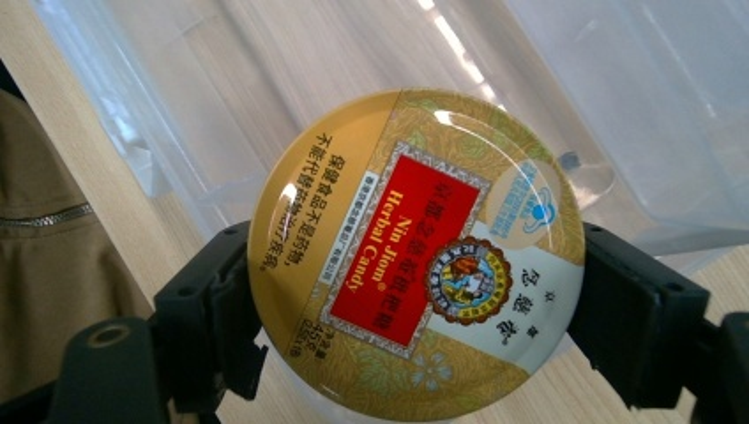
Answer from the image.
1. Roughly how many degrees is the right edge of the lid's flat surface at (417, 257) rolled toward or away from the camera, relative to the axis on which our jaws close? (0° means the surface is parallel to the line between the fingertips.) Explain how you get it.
Normal (right, down, forward): x=-0.02, y=0.07, z=-1.00
Line between the fingertips: x=1.00, y=0.01, z=0.01
Result: 1 deg toward.
